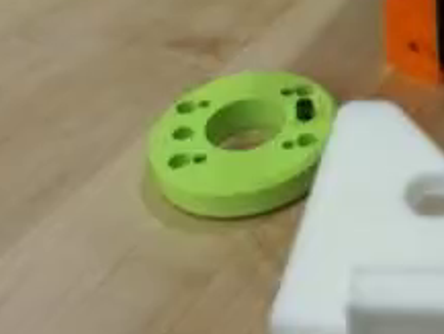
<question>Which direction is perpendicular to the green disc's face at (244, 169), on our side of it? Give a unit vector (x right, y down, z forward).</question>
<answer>[-0.19, -0.70, -0.69]</answer>
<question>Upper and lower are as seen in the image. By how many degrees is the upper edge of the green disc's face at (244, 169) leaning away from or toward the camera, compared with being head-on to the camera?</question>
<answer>Away from the camera by 45 deg.</answer>
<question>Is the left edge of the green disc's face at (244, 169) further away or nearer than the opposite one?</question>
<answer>Further away.</answer>
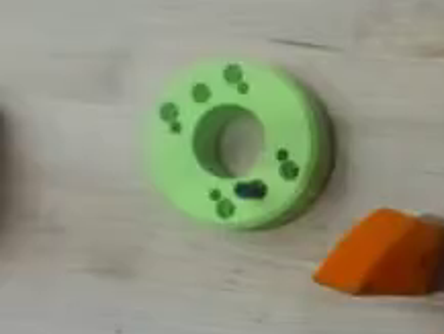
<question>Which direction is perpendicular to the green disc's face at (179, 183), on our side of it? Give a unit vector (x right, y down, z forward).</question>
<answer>[-0.52, -0.15, -0.84]</answer>
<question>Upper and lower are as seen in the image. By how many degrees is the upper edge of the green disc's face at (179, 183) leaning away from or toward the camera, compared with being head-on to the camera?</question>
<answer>Away from the camera by 9 deg.</answer>
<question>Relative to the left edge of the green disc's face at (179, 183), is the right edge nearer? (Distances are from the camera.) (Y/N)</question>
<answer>Y</answer>
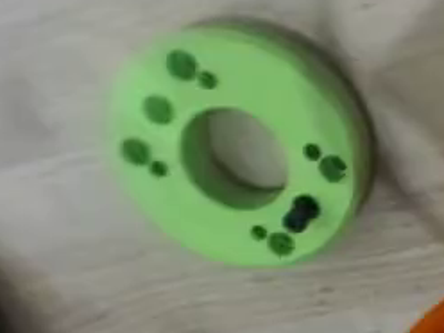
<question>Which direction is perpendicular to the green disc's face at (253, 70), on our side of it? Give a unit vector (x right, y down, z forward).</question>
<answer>[-0.40, 0.34, -0.85]</answer>
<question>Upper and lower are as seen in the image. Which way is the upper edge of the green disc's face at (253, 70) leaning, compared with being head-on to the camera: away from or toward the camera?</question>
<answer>Toward the camera.</answer>
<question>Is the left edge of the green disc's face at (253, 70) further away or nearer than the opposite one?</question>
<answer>Further away.</answer>
